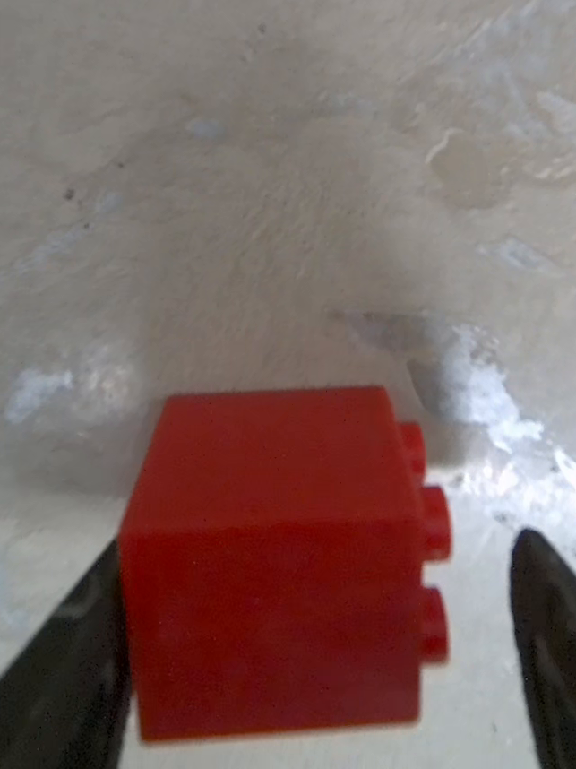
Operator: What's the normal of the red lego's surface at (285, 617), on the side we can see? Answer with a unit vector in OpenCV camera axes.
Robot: [-0.02, 0.40, -0.92]
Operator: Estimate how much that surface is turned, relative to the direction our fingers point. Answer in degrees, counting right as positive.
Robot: 2
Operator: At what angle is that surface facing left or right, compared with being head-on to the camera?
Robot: 1° left
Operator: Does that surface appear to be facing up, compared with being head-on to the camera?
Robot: No
